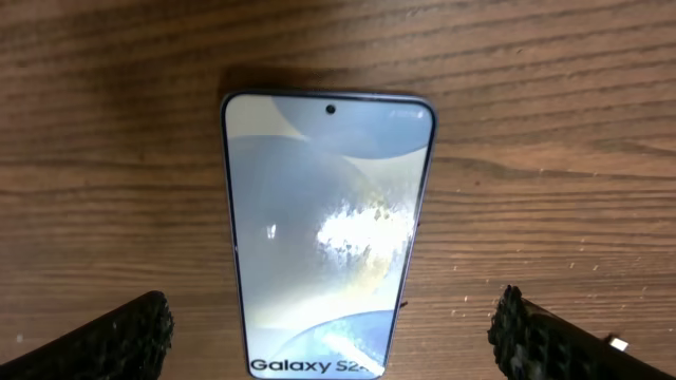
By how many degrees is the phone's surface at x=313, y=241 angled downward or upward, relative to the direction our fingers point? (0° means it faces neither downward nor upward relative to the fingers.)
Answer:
3 deg down
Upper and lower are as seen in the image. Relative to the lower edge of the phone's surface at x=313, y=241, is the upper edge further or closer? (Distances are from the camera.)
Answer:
closer
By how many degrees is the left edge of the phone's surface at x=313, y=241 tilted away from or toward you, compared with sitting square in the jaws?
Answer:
3 deg toward
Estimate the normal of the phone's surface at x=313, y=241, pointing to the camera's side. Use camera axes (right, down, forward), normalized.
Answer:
(0.04, 0.48, -0.87)
